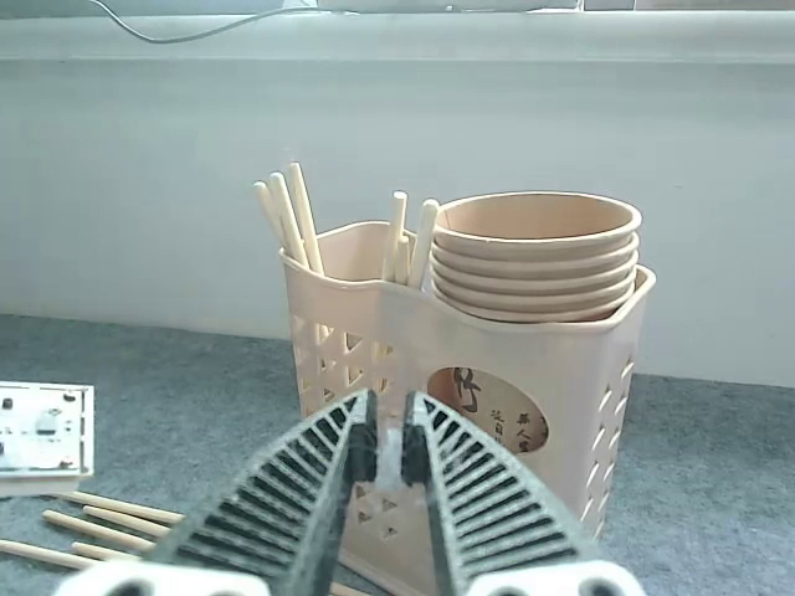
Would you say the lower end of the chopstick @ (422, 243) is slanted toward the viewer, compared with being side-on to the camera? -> No
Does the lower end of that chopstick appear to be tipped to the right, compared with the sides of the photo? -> No
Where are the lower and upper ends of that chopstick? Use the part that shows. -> (414, 287) and (431, 199)
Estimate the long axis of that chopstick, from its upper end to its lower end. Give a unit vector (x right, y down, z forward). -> [-0.13, 0.76, 0.63]
